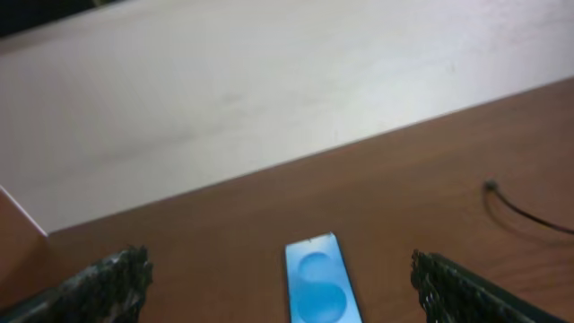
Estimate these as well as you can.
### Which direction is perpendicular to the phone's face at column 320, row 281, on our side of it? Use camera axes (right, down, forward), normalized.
(-0.29, -0.85, -0.44)

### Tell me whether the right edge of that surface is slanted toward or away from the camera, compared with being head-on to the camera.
toward the camera

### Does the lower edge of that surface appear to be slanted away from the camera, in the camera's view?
no

